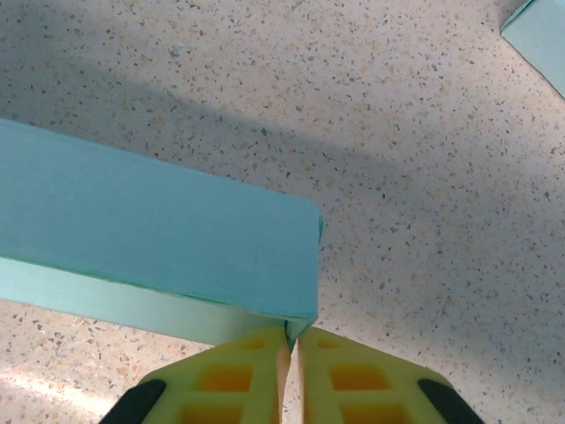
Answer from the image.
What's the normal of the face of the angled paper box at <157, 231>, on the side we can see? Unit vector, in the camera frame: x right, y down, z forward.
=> [0.20, -0.59, -0.79]
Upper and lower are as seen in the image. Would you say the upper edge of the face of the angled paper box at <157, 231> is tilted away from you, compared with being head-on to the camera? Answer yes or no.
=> yes
